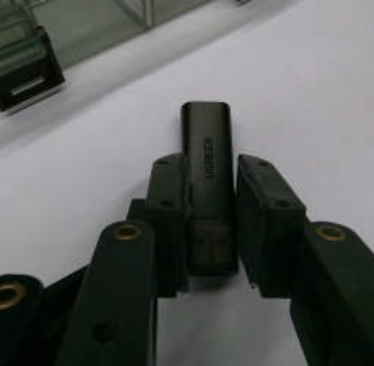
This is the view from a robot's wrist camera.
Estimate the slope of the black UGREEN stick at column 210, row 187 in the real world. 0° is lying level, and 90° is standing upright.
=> 2°.
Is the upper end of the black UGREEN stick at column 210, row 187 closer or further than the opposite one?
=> Further.
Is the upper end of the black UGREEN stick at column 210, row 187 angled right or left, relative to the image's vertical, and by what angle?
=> 4° left.
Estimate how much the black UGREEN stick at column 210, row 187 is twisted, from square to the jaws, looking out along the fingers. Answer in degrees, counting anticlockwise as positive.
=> 3
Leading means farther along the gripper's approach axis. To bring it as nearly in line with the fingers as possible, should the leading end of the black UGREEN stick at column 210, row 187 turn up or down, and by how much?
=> Turn it 48° down.
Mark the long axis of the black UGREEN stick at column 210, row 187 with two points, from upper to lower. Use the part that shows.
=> column 204, row 101 and column 216, row 274
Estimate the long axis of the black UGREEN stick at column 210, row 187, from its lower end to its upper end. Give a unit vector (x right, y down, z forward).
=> (-0.04, -0.91, 0.41)
